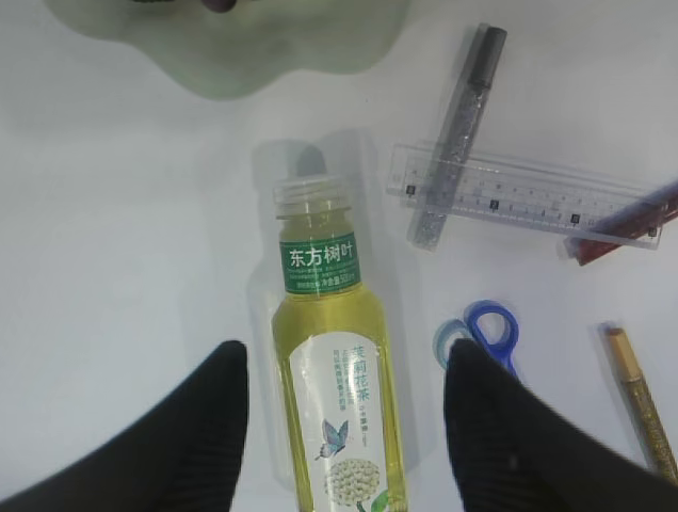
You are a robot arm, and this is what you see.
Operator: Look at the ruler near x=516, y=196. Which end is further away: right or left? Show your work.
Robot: Ends: right x=664, y=222; left x=389, y=173
Axis, left to right (right, down, forward): [0.98, 0.15, 0.13]
Result: Right
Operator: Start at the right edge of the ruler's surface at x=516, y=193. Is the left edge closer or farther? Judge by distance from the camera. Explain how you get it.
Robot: Normal (right, down, forward): [0.10, 0.16, -0.98]
Result: Closer
